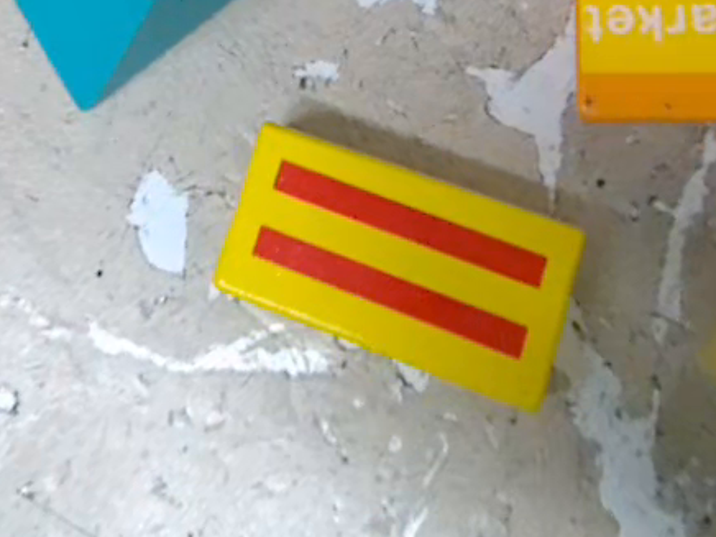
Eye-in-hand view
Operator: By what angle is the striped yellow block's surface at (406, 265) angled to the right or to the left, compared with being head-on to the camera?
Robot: 6 deg left.
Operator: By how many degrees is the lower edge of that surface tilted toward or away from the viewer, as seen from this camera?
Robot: 0 deg.
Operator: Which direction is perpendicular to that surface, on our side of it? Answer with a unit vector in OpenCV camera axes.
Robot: [-0.15, 0.01, -0.99]
